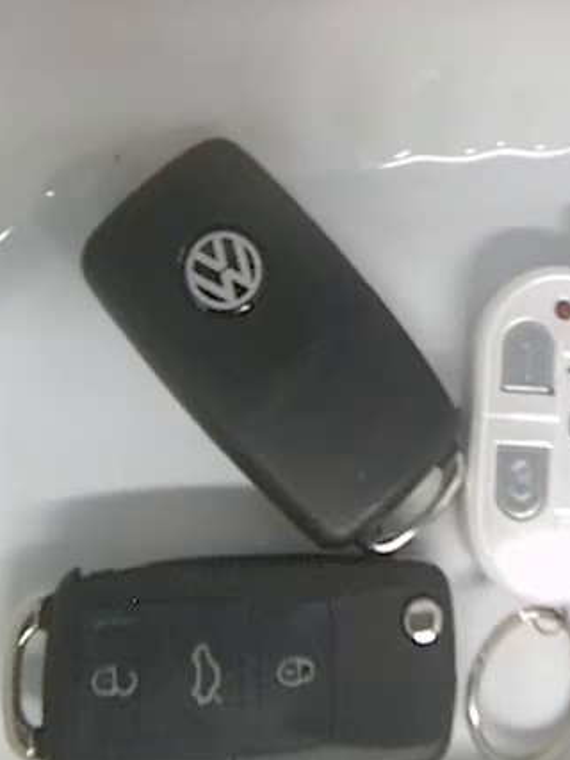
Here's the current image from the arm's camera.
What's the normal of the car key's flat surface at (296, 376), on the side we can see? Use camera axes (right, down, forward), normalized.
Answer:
x=0.06, y=-0.01, z=-1.00
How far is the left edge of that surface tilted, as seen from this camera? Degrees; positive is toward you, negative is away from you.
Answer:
4
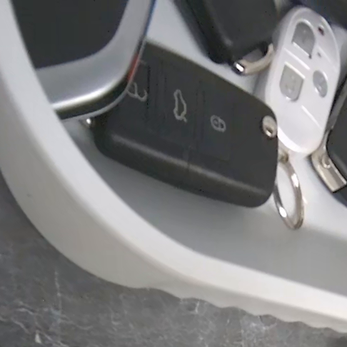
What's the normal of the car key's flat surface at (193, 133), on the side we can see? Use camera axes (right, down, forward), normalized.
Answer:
x=0.45, y=-0.33, z=-0.83
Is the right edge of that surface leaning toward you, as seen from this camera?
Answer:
No
